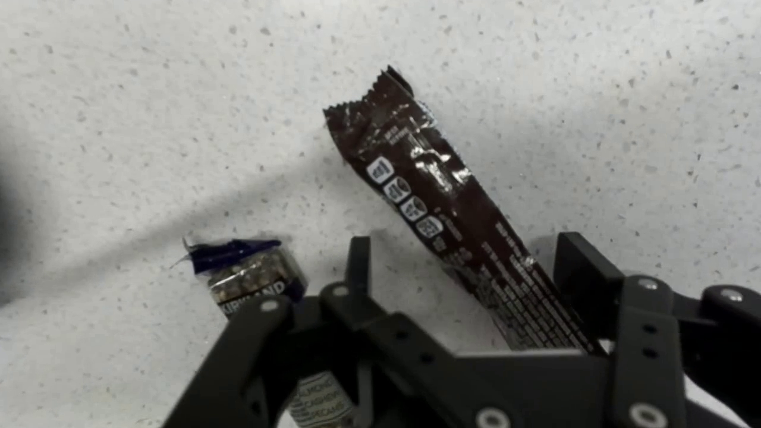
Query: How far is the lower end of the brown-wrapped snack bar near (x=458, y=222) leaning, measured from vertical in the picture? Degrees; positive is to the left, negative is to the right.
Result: -38
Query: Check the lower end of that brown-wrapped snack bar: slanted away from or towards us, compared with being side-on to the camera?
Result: away
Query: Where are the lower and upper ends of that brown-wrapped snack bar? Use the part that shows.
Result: (x=573, y=371) and (x=353, y=86)
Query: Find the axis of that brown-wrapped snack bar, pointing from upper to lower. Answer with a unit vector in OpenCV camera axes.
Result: [0.62, 0.77, 0.14]
